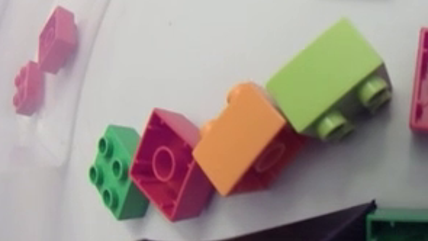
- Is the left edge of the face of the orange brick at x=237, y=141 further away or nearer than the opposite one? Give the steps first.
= Normal (right, down, forward): (-0.57, -0.12, -0.82)
Result: Further away
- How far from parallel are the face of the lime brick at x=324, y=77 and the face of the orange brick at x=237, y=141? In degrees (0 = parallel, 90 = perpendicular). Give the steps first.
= Normal (right, down, forward): (-0.58, -0.12, -0.81)
Other normal: (-0.57, -0.12, -0.82)
Result: 1°
